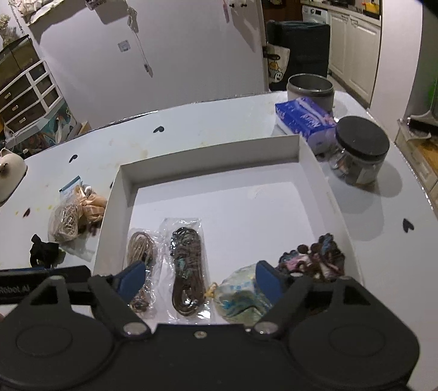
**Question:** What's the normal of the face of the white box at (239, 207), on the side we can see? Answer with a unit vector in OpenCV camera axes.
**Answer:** x=-0.15, y=-0.60, z=-0.79

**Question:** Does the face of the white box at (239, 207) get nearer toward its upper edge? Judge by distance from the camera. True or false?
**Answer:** false

